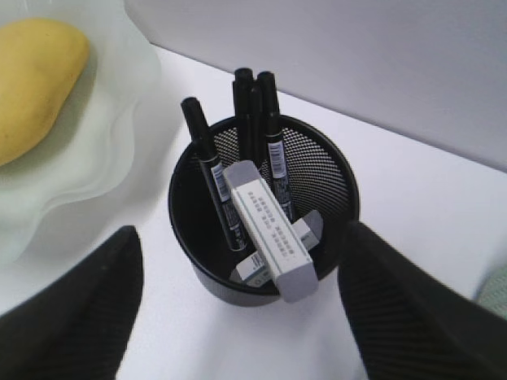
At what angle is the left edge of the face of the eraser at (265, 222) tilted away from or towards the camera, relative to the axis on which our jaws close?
Away from the camera by 5°

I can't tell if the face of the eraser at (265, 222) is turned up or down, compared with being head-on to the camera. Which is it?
Up

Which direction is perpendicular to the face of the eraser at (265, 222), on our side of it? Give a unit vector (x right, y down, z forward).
(-0.06, -0.52, -0.85)

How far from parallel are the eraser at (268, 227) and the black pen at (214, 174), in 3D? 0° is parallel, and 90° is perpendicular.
70°

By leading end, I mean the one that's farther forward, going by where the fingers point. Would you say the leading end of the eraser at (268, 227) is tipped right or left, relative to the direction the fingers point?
Left

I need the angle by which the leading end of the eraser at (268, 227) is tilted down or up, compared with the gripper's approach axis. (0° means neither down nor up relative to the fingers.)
Up by 29°

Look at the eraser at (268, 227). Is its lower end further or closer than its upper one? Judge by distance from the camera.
Closer

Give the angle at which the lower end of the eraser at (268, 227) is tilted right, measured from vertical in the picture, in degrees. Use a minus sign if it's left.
28

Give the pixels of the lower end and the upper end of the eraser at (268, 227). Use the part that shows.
(305, 296) and (234, 163)

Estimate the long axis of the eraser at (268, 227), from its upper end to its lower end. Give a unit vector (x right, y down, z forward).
(0.42, 0.77, -0.49)

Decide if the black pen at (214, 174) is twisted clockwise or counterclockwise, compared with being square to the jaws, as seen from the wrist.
Counterclockwise

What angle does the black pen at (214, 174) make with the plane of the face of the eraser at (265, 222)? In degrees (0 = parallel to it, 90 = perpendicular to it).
71°

